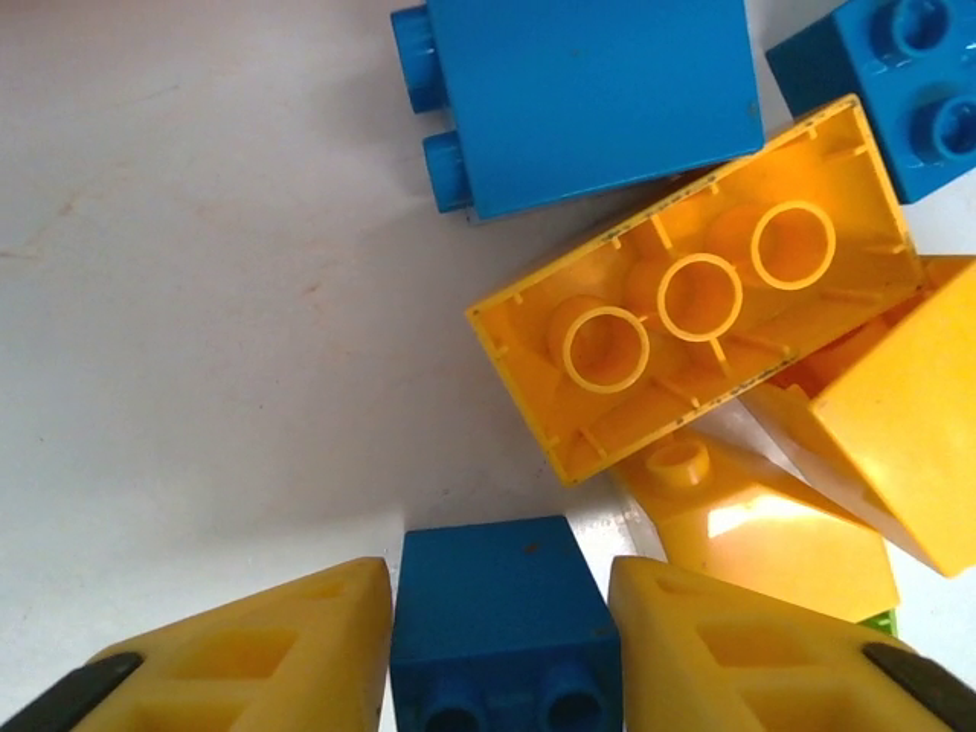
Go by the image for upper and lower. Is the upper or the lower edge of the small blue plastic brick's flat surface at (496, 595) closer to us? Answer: Lower
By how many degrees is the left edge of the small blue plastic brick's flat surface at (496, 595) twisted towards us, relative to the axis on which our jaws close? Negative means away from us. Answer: -2
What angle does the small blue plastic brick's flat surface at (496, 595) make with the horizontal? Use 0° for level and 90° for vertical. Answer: 89°
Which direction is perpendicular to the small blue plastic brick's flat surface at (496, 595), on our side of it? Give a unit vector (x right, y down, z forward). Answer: (-0.05, -0.98, -0.18)
